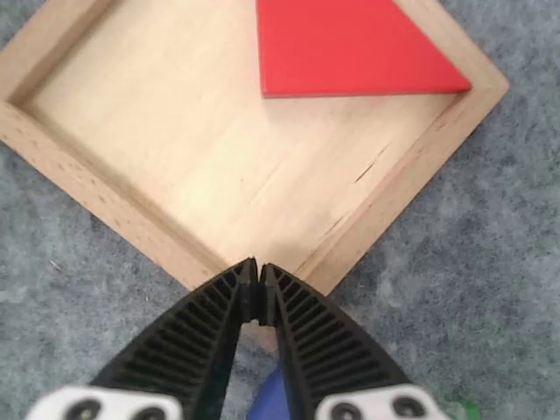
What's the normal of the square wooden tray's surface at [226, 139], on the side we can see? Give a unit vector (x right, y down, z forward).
x=0.10, y=0.11, z=-0.99
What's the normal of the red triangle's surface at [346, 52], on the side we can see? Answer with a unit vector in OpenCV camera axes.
x=0.09, y=0.11, z=-0.99
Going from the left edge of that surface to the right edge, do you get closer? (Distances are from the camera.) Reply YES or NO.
NO
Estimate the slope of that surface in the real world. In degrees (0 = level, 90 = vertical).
1 degree
